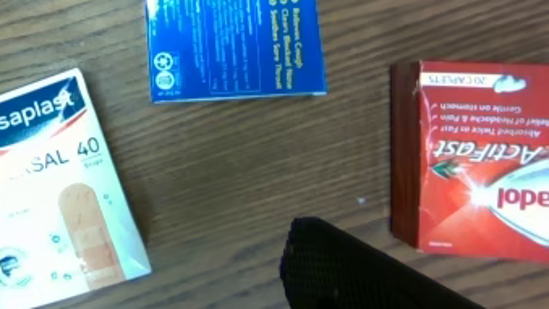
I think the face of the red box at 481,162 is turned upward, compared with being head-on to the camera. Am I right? Nope
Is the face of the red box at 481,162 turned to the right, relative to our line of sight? Yep
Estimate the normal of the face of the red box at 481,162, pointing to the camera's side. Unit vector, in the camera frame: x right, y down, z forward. x=0.20, y=0.15, z=-0.97
